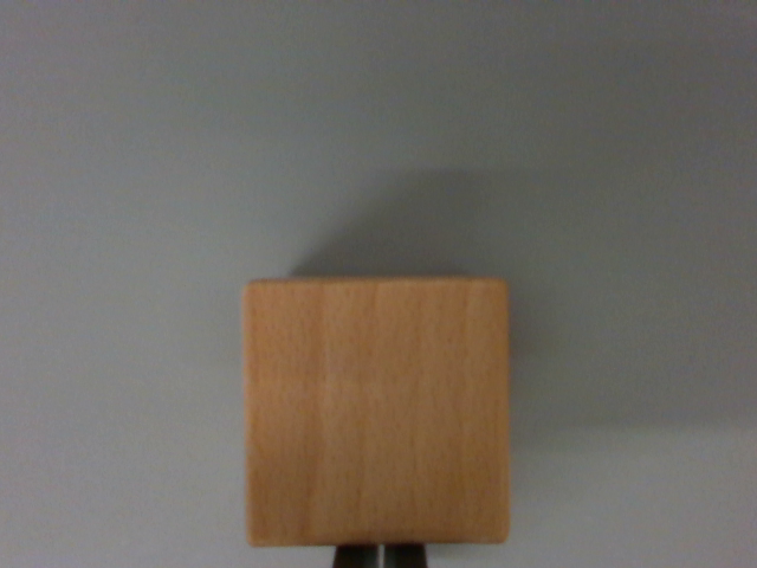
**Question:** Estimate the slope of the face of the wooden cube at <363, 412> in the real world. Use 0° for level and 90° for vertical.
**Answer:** 1°.

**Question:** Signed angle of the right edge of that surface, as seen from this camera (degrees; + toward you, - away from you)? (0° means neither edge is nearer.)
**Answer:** 2

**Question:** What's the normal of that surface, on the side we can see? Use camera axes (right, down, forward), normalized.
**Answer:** (-0.01, 0.04, -1.00)

